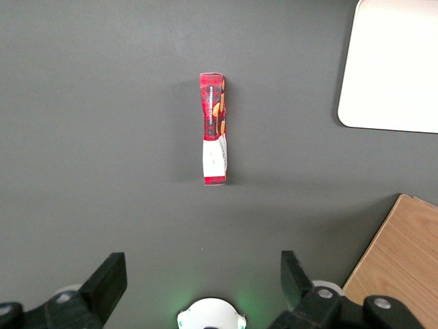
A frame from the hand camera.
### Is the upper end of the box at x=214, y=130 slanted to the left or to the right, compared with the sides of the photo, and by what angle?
Left by 2°

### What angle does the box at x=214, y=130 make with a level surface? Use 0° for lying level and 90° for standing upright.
0°

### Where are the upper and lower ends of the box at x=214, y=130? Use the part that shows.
x=212, y=73 and x=216, y=184

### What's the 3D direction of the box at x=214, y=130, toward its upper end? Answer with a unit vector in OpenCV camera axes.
(-0.04, -0.97, -0.24)

